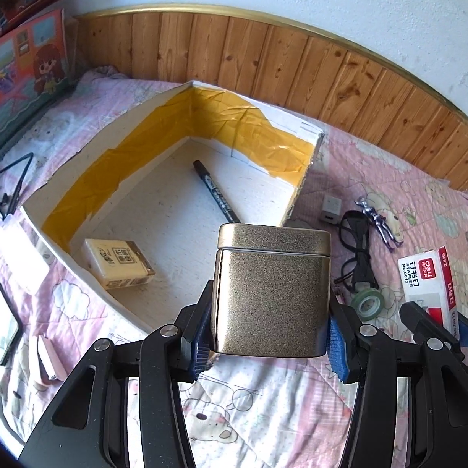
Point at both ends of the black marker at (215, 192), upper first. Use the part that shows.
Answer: (195, 160) and (236, 225)
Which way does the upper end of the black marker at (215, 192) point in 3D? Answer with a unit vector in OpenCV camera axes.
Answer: x=-0.50, y=-0.78, z=0.39
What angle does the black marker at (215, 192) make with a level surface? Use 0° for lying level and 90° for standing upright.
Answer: 0°
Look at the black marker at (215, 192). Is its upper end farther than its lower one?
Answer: yes
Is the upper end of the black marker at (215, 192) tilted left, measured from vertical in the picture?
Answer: yes
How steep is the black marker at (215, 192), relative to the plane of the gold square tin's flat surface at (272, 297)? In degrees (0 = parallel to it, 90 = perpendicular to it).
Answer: 9°
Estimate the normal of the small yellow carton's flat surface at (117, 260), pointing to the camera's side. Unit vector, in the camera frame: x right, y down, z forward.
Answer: x=0.65, y=-0.72, z=-0.26
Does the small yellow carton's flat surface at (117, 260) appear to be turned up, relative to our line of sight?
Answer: yes
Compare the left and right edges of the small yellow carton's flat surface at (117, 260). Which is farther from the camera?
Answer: right
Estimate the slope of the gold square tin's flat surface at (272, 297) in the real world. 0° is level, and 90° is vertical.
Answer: 23°
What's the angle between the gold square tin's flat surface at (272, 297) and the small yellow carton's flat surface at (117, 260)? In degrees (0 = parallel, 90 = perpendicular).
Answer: 71°
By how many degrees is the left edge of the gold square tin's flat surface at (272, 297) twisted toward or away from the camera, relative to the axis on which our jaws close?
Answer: 1° toward
